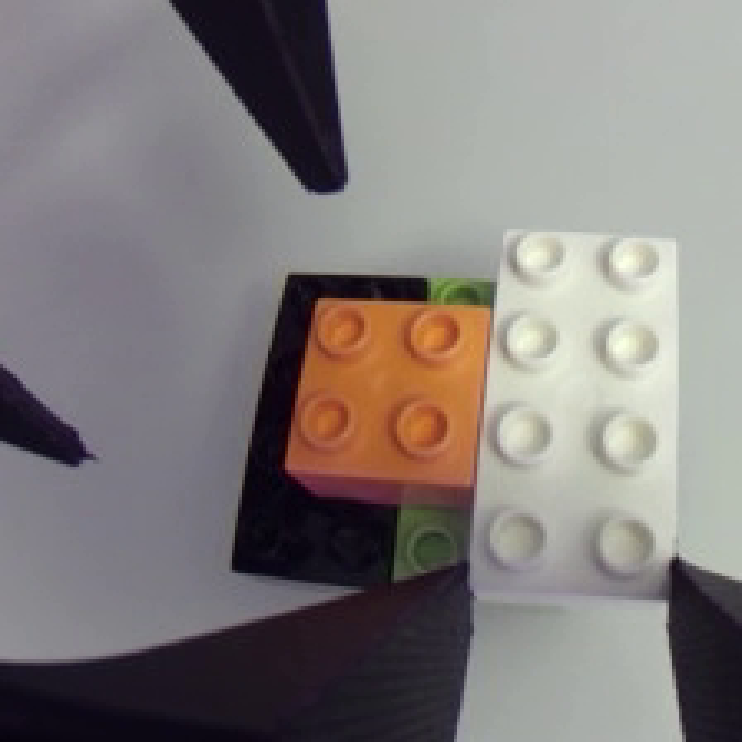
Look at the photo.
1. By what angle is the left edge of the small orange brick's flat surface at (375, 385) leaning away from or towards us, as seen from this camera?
14 degrees away
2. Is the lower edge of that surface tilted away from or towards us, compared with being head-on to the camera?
towards
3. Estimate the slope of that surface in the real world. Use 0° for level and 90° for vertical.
2 degrees
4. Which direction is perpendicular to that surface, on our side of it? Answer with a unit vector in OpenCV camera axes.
x=-0.23, y=-0.35, z=-0.91
